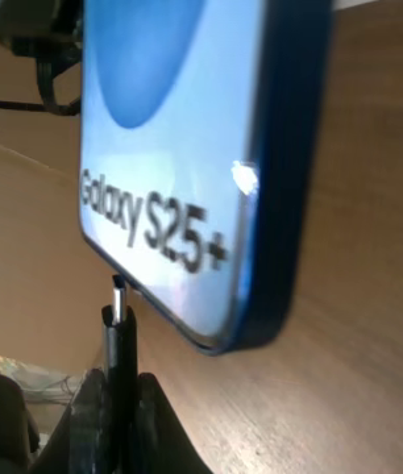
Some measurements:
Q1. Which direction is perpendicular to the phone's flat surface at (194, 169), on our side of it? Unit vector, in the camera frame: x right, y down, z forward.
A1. x=-0.87, y=0.04, z=-0.50

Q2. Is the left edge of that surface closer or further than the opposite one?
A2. further

